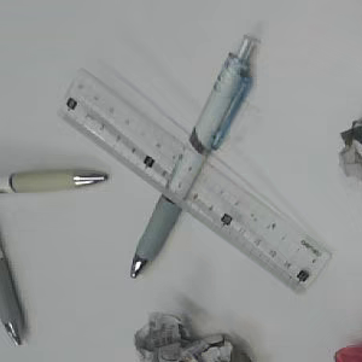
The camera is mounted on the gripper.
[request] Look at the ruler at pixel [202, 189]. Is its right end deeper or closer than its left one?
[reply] Closer.
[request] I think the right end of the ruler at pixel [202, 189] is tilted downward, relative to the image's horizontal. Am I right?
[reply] Yep.
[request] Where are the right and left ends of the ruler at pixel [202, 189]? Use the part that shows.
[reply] [319, 273] and [64, 89]
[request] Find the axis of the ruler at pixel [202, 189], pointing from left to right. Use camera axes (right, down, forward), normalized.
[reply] x=0.75, y=0.56, z=-0.34
